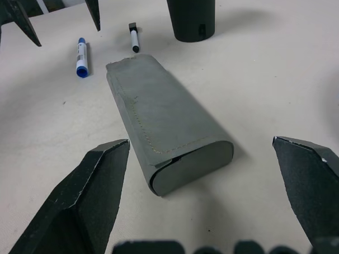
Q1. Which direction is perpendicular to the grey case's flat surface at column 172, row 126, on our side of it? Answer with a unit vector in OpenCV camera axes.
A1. (-0.15, -0.75, -0.64)

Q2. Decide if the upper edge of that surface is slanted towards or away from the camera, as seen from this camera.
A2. away from the camera

